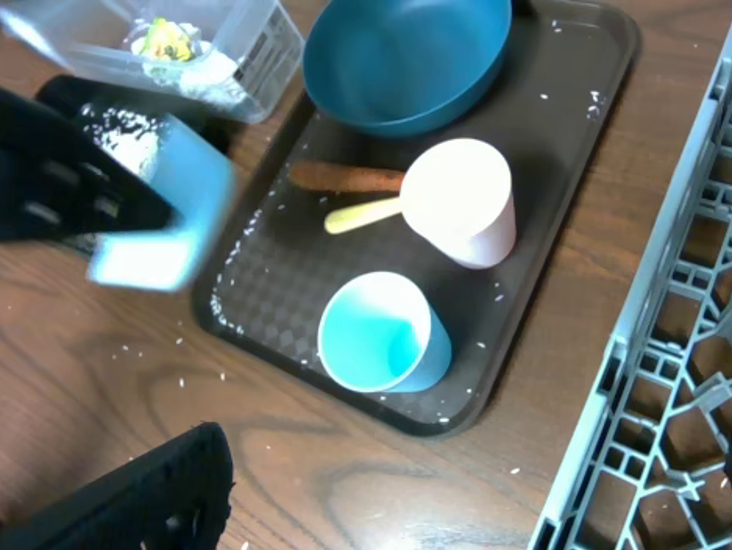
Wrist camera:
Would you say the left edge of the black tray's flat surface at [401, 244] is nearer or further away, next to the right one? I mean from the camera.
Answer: further away
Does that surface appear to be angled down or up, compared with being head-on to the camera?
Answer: up
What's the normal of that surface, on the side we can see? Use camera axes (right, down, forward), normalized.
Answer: x=-0.43, y=-0.34, z=-0.84
